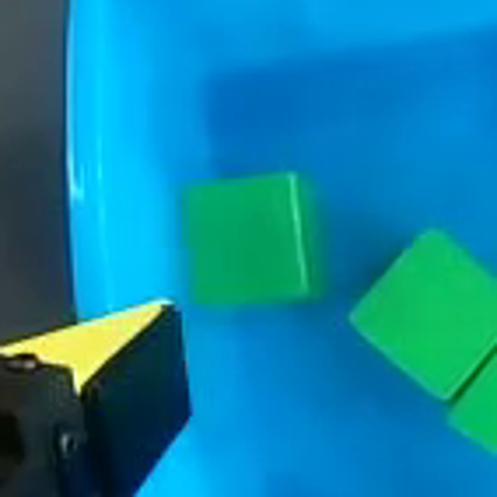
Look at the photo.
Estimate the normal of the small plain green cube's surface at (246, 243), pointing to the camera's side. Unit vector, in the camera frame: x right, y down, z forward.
x=-0.32, y=0.04, z=-0.95
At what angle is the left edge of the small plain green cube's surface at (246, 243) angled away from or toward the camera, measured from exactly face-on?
19° away from the camera
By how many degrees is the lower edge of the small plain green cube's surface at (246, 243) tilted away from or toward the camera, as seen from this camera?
2° away from the camera
